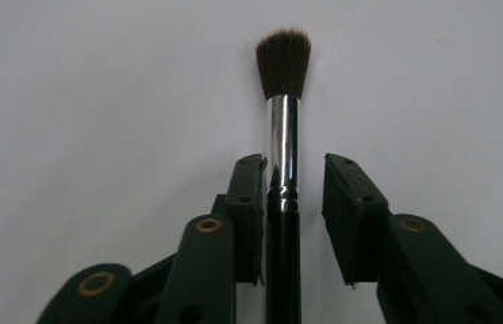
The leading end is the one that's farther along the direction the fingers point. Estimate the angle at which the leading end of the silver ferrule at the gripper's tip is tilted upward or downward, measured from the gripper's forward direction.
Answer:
53 degrees upward
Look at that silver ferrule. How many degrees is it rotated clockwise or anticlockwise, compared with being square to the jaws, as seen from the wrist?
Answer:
1 degree clockwise
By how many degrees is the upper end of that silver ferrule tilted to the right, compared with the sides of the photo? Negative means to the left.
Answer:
0
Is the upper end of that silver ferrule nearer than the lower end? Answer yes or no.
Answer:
no
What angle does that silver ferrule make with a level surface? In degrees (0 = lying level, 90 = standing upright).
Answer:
1 degree
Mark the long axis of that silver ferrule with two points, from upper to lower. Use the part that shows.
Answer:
column 282, row 95 and column 282, row 211
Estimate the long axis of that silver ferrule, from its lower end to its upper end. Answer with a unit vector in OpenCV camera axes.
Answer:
x=0.03, y=-0.95, z=0.32
